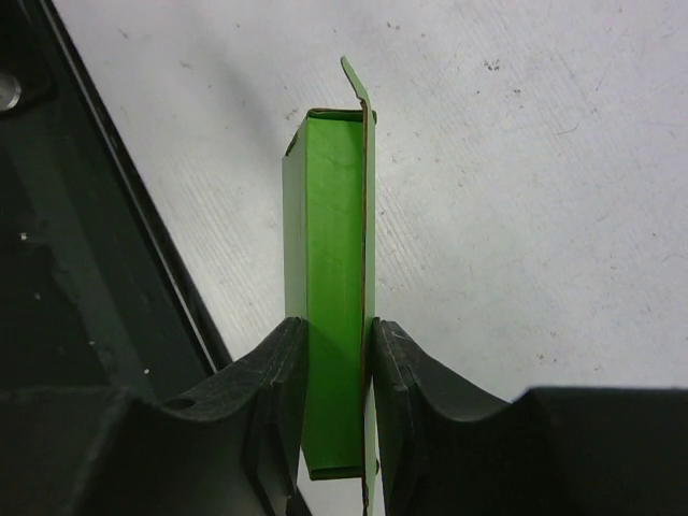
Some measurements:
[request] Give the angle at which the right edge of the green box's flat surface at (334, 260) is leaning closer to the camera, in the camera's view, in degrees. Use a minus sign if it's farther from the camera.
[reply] 0
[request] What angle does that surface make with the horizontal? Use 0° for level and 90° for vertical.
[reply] 4°
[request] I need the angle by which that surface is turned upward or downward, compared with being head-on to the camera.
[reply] 0°
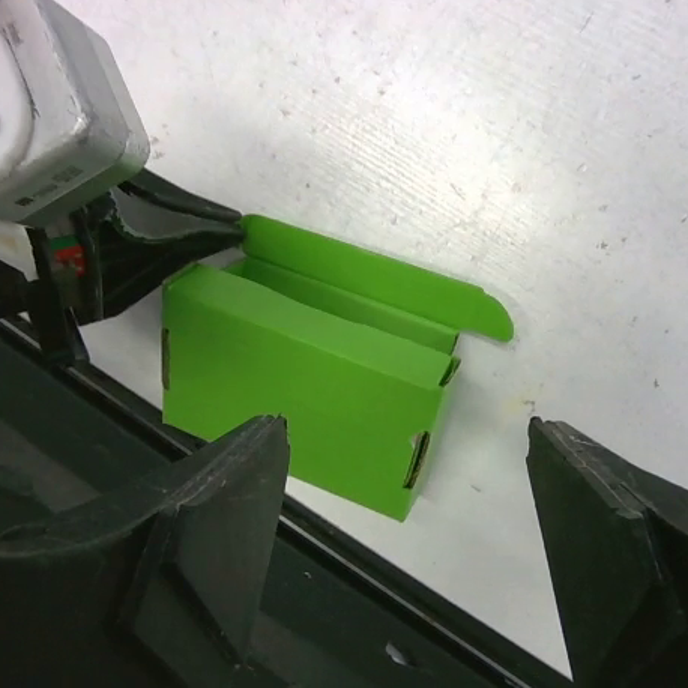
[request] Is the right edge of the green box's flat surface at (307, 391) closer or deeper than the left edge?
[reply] Closer
